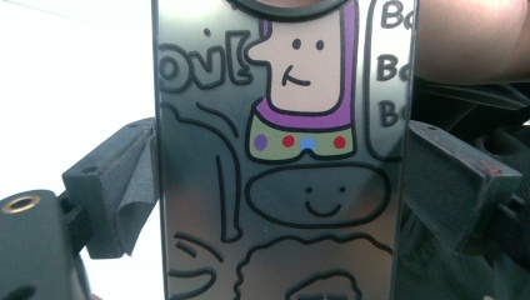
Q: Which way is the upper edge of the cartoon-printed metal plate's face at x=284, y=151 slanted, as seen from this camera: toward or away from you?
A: toward me
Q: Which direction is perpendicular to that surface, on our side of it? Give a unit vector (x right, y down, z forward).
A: (0.03, 0.20, -0.98)
